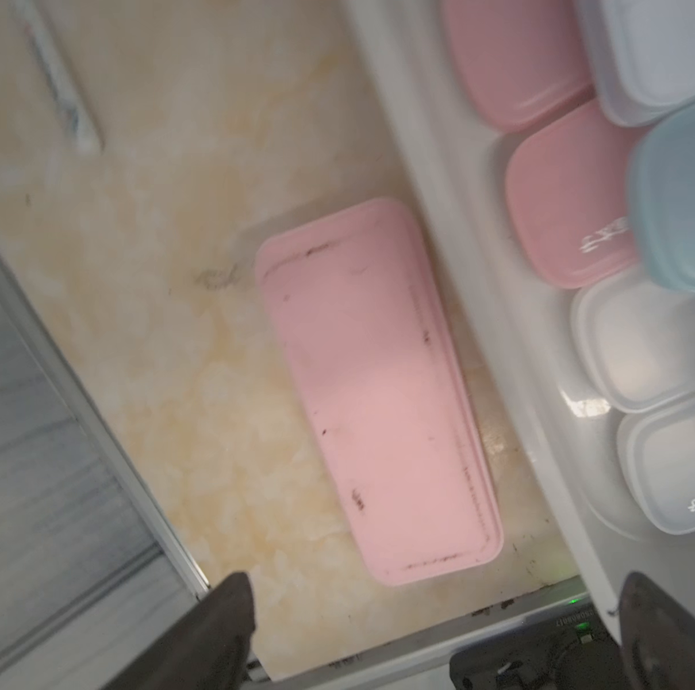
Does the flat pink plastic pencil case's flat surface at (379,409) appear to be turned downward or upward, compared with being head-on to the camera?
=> downward
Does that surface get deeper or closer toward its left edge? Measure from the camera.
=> deeper
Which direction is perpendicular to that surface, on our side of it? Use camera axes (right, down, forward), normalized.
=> x=-0.23, y=0.19, z=-0.96
